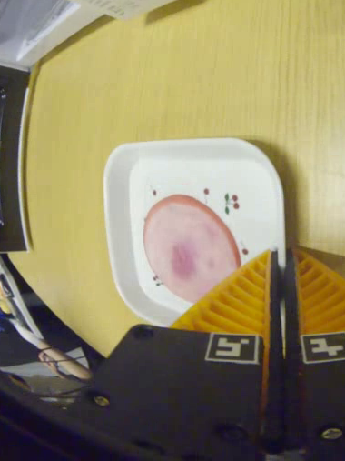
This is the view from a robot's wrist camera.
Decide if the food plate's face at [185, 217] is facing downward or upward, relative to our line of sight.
downward
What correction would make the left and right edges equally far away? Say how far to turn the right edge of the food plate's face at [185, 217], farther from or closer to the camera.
turn it farther from the camera by 42°
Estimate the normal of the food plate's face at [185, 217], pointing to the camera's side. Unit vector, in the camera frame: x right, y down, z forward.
(-0.70, 0.19, -0.69)
